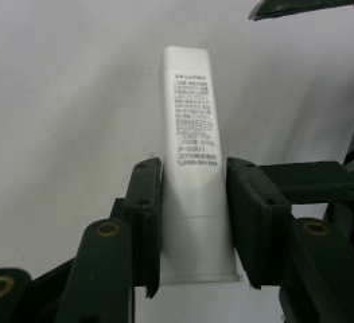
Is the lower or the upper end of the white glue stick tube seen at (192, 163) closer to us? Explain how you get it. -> Ends: lower (194, 282); upper (190, 46)
Axis, upper to lower (right, down, forward): (0.00, 0.95, -0.31)
Result: lower
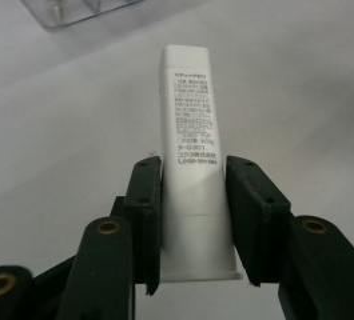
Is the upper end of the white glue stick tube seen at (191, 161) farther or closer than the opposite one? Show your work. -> Ends: upper (184, 44); lower (199, 279)
Axis, lower to upper (right, down, forward): (-0.04, -0.91, 0.40)
Result: farther
